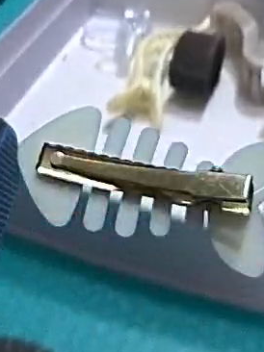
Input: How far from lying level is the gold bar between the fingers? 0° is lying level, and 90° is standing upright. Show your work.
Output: Ends: right [252, 197]; left [38, 158]
Axis, left to right (right, down, forward): [0.97, 0.19, -0.16]
Up: [-0.04, -0.64, -0.77]
Result: 2°.
